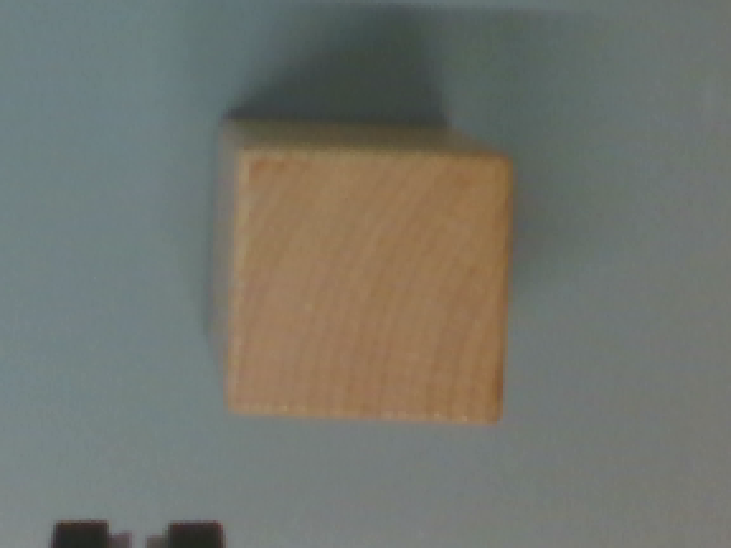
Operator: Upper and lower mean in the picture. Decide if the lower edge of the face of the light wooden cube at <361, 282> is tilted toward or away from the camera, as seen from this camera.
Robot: away from the camera
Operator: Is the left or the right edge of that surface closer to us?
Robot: the left edge
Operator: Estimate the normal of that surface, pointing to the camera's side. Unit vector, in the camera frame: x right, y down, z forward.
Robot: x=0.16, y=0.20, z=-0.97
